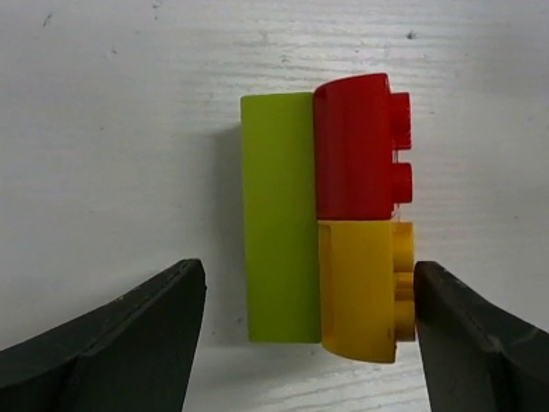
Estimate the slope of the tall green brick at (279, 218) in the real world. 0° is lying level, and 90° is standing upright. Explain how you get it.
Ends: upper (274, 94); lower (285, 343)
Axis, lower to upper (right, down, forward): x=-0.04, y=-1.00, z=-0.03
Up: x=0.18, y=0.00, z=-0.98
Result: 1°

